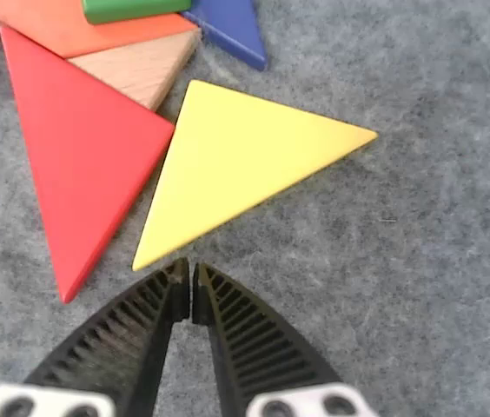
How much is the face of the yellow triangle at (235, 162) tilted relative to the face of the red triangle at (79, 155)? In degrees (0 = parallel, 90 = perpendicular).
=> 3°
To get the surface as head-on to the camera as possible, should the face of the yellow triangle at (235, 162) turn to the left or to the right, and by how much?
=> turn it left by 6°
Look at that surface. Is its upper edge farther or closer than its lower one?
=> farther
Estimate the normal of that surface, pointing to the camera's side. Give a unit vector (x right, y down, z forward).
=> [0.13, -0.10, -0.99]
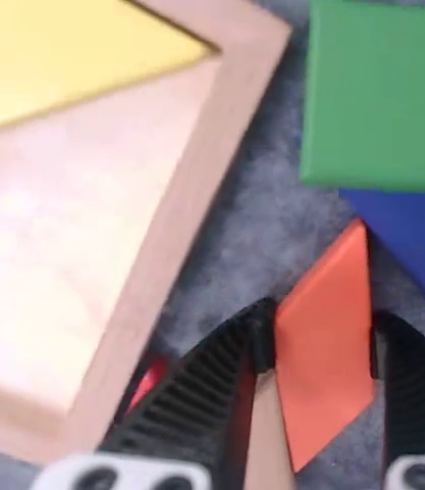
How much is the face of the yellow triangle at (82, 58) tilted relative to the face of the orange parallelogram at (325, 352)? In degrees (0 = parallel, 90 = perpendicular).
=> 2°
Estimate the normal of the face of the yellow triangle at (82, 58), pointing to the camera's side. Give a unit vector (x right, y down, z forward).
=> [-0.16, 0.36, -0.92]
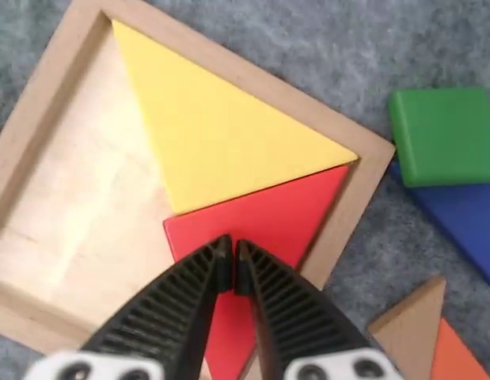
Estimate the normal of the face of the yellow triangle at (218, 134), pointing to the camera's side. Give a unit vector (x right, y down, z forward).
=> [0.03, 0.05, -1.00]
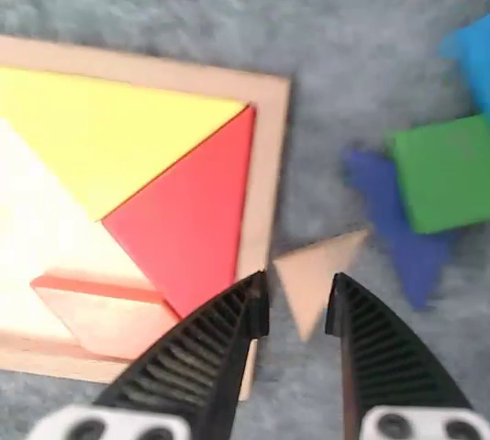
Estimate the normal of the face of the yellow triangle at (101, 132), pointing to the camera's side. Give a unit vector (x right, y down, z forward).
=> [-0.15, 0.18, -0.97]
